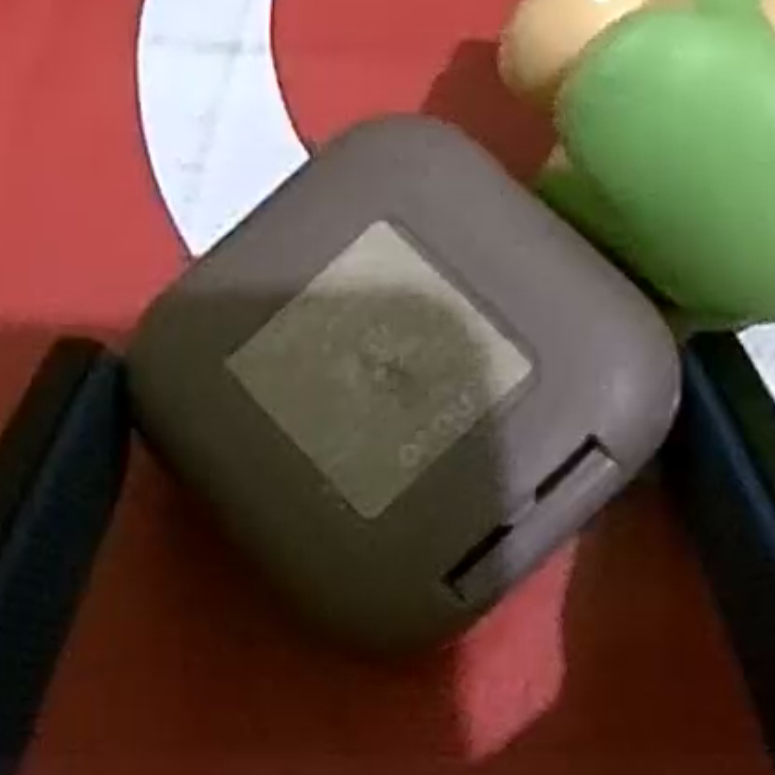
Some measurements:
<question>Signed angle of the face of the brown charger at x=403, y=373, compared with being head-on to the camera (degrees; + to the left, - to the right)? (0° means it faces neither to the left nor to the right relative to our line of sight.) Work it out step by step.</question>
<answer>Normal (right, down, forward): x=-0.11, y=-0.38, z=-0.92
Result: 6</answer>
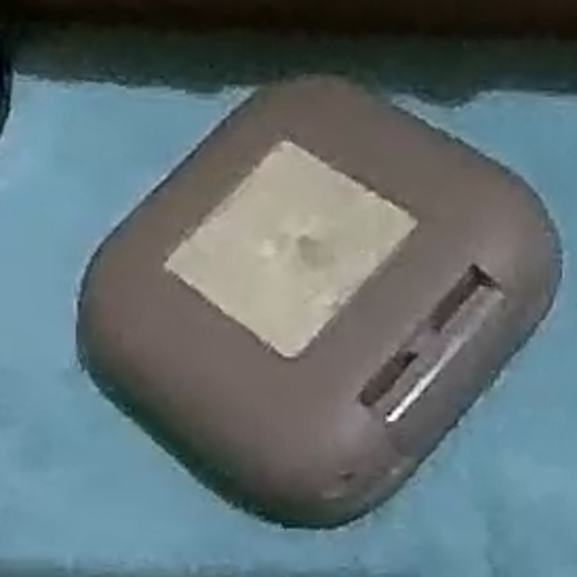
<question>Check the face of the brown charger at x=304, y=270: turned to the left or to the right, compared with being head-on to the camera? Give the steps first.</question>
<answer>Normal (right, down, forward): x=-0.29, y=-0.48, z=-0.83
Result: to the left</answer>
